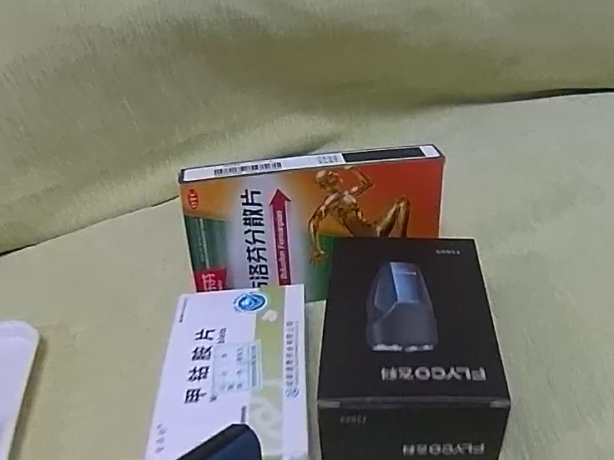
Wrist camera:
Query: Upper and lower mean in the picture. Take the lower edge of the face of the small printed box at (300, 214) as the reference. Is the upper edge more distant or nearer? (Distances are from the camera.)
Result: Nearer
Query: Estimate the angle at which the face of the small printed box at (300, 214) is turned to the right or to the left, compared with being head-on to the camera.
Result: 7 degrees to the right
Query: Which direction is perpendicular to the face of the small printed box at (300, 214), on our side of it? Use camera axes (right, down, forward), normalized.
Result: x=0.13, y=0.46, z=-0.88
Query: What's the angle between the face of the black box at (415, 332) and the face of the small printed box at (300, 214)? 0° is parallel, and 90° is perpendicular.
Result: 88 degrees
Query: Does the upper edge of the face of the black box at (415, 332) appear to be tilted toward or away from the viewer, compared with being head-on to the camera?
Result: Away from the viewer
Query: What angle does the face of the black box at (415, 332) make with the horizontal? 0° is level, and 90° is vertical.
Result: 11 degrees
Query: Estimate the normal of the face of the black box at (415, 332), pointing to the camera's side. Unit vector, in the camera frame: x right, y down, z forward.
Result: x=-0.07, y=-0.86, z=-0.51
